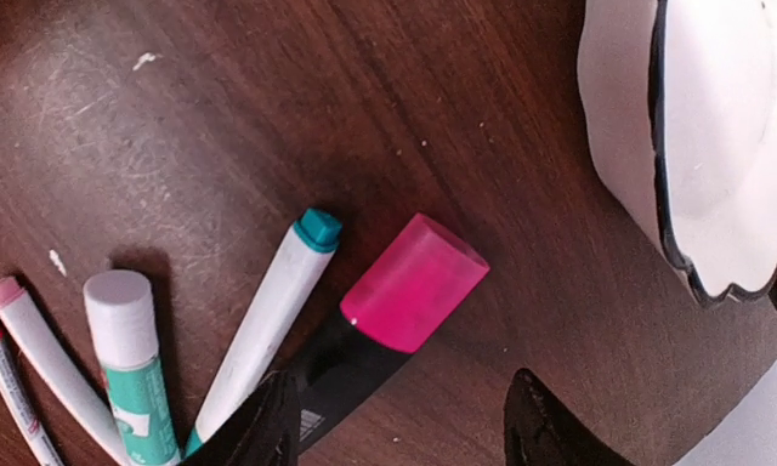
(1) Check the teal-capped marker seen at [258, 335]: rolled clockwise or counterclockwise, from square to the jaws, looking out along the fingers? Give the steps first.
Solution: Ends: upper [328, 214]; lower [190, 459]
Axis, lower to upper (right, down, forward): x=0.52, y=-0.82, z=-0.24
Fingers: x=0.02, y=-0.53, z=0.85
Result: Clockwise
